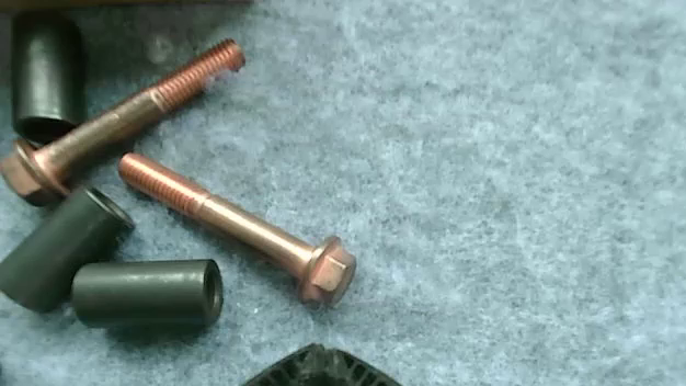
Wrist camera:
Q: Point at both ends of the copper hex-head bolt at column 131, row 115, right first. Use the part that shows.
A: column 240, row 48 and column 12, row 189
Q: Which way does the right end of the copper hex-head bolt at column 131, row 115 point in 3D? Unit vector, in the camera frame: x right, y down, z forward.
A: [0.78, -0.57, 0.27]
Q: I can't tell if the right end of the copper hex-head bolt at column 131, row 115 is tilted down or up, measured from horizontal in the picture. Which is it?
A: Up.
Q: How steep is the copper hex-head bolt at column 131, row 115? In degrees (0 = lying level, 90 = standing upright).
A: 7 degrees.
